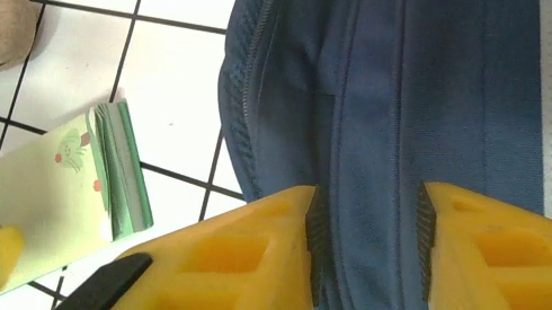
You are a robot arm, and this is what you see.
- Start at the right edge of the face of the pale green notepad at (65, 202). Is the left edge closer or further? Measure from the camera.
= Further
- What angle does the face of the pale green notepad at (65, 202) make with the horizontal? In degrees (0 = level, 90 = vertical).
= 4 deg
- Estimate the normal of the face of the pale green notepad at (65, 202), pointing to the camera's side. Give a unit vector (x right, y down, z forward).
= x=-0.52, y=0.08, z=-0.85
